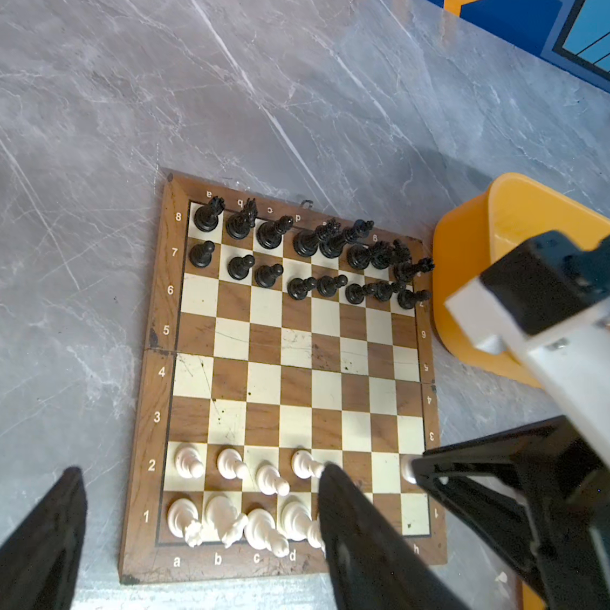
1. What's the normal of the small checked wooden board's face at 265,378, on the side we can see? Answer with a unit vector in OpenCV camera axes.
(0.55, -0.19, -0.81)
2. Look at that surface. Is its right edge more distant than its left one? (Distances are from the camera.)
Yes
